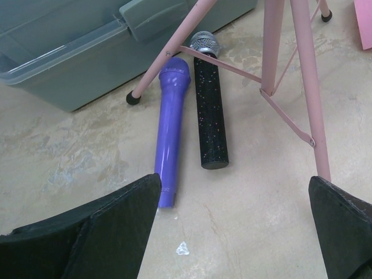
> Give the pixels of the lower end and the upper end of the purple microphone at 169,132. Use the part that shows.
164,207 and 175,57
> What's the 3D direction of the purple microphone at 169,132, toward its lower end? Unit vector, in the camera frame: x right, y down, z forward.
x=-0.04, y=0.94, z=-0.32
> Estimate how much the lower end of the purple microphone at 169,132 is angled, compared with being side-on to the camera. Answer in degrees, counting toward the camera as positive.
22
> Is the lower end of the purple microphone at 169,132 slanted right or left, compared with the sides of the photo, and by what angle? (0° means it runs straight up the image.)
4 degrees left
